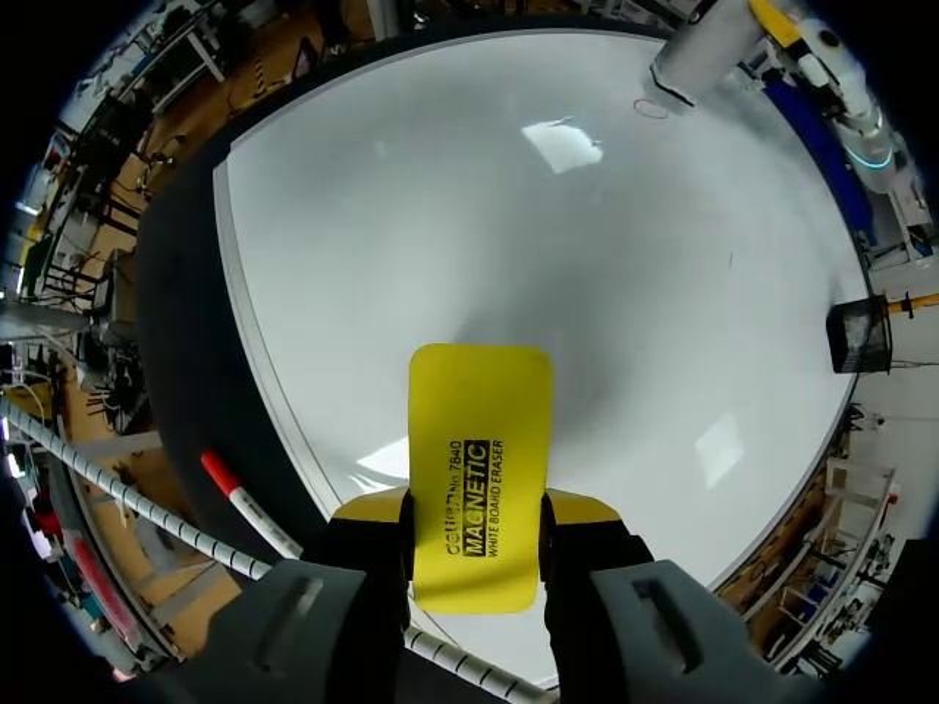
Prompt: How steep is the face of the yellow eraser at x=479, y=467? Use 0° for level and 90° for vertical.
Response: 5 degrees.

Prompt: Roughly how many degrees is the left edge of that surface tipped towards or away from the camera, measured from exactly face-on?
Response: Towards by 3 degrees.

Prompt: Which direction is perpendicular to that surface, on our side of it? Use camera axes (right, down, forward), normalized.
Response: [0.02, -0.16, -0.99]

